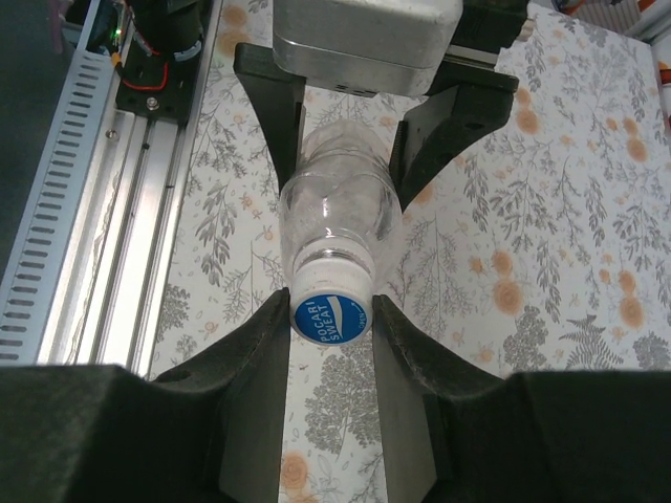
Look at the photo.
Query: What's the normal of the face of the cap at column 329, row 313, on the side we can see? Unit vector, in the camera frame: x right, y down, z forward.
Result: (-0.03, 0.45, -0.89)
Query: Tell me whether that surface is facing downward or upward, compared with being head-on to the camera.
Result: downward
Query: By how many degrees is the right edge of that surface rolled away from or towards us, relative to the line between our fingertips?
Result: towards us by 1°
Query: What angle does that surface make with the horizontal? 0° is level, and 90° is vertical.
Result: 46°
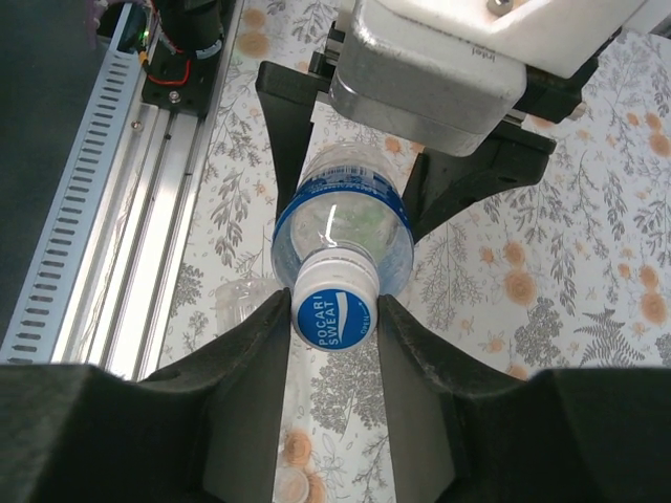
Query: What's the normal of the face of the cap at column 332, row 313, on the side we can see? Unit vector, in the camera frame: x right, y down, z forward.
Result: (-0.06, 0.32, -0.94)
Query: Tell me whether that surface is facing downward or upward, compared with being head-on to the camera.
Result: downward
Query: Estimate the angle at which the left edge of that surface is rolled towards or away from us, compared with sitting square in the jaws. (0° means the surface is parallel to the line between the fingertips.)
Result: away from us by 3°
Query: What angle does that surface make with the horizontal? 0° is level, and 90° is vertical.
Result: 39°
